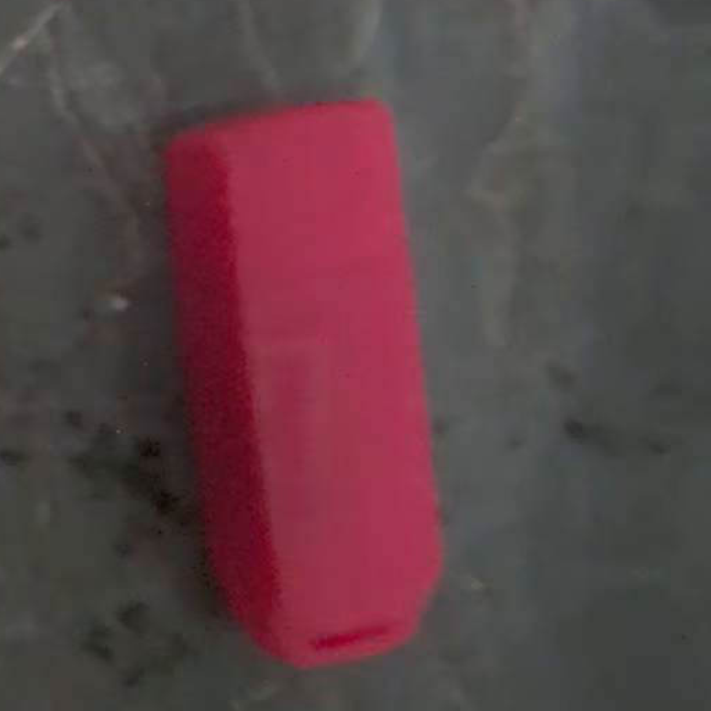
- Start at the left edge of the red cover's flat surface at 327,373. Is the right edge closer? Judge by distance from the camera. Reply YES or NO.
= NO
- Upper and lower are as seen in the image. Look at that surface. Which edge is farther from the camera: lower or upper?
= Lower.
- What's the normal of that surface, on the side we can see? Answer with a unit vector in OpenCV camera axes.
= (0.72, 0.18, -0.67)
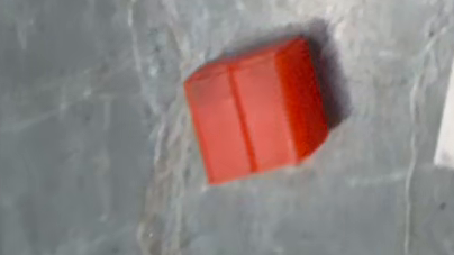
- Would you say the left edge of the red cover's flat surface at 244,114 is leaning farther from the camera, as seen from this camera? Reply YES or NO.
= YES
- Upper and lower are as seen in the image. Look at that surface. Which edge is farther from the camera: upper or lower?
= Lower.
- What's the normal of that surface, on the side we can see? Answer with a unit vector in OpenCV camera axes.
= (-0.44, 0.38, -0.81)
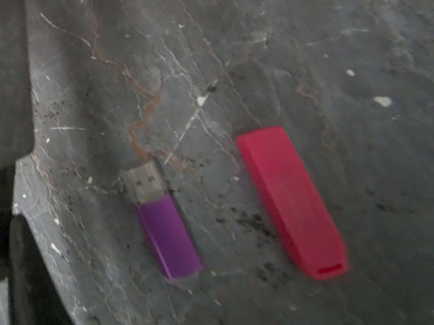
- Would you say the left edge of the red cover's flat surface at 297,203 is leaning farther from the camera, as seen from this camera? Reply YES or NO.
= NO
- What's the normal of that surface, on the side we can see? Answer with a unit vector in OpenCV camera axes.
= (0.45, 0.06, -0.89)
